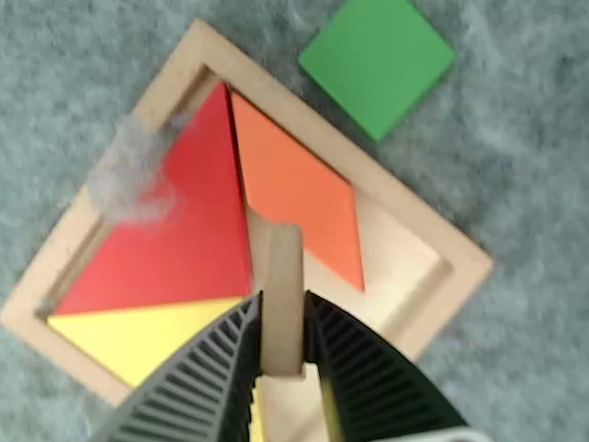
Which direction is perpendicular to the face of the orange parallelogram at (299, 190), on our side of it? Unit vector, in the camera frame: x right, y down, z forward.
[-0.11, 0.13, -0.99]
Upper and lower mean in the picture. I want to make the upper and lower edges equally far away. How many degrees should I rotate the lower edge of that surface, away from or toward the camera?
turn it 4° toward the camera
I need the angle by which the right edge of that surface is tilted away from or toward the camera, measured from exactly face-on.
6° toward
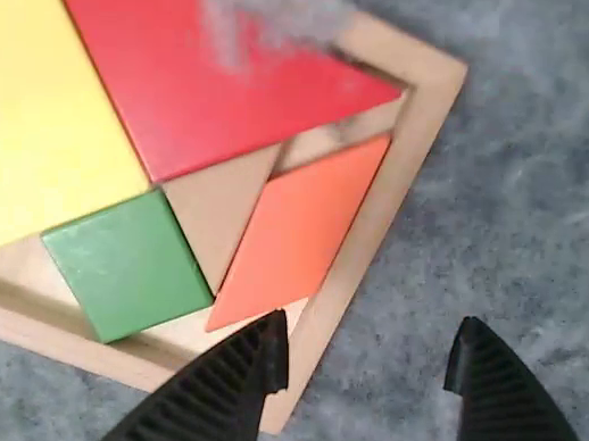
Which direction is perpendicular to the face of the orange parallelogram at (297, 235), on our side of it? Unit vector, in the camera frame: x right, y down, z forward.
[0.00, 0.28, -0.96]
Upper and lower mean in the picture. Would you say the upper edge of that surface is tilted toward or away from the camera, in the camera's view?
toward
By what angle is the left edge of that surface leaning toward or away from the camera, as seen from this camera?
1° toward
